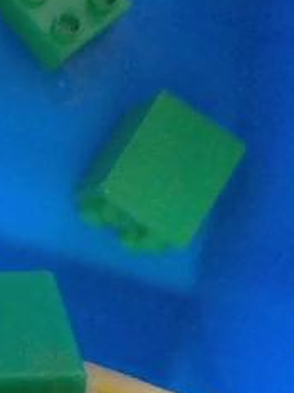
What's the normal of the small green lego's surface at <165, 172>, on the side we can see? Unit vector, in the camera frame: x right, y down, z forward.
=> x=0.35, y=-0.07, z=-0.94
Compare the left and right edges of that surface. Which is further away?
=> Right
